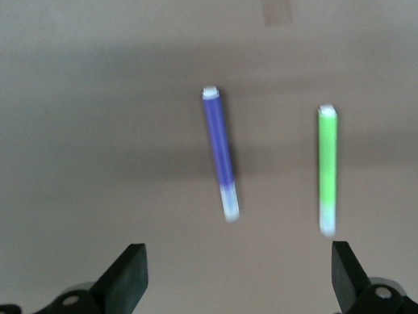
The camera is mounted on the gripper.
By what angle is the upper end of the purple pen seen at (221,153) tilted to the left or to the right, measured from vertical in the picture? 11 deg to the left
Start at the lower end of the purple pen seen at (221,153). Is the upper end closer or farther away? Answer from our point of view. closer
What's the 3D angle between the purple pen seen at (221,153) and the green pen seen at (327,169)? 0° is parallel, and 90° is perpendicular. 2 deg
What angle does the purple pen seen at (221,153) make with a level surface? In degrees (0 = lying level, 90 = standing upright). 2 deg
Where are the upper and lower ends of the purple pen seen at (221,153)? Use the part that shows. (209,86) and (234,220)
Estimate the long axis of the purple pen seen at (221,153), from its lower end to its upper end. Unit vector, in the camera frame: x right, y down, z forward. (-0.18, -0.89, -0.42)
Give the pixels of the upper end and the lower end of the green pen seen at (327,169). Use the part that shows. (327,105) and (327,236)
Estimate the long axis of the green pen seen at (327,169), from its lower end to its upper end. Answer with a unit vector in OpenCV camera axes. (-0.14, -0.90, -0.42)
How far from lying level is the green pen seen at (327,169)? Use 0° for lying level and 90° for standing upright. 2 deg
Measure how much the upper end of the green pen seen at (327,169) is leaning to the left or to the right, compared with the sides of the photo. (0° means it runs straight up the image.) 0 deg
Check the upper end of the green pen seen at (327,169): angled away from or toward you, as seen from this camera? toward me
